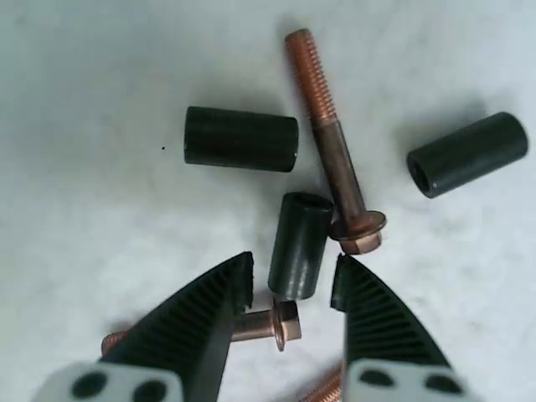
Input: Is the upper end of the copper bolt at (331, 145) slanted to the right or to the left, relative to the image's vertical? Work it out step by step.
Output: Ends: upper (295, 31); lower (365, 253)
Result: left
